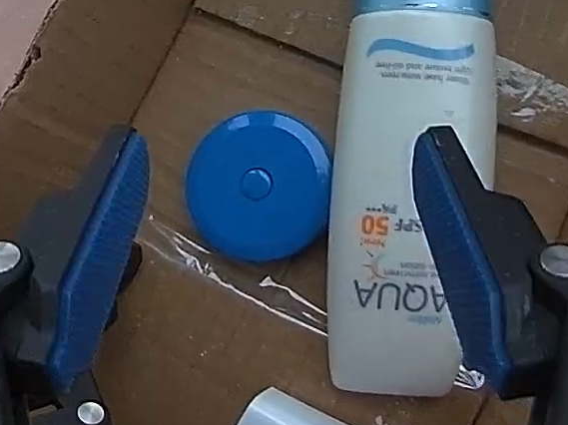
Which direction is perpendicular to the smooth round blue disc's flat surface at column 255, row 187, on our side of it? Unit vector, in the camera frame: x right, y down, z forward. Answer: (-0.25, -0.05, -0.97)
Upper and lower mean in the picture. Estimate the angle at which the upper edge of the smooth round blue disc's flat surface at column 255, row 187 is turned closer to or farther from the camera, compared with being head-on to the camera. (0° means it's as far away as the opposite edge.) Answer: Farther by 6 degrees
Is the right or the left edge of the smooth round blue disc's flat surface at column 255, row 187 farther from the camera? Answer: Left
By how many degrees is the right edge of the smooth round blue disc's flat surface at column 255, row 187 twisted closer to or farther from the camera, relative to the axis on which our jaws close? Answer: Closer by 15 degrees
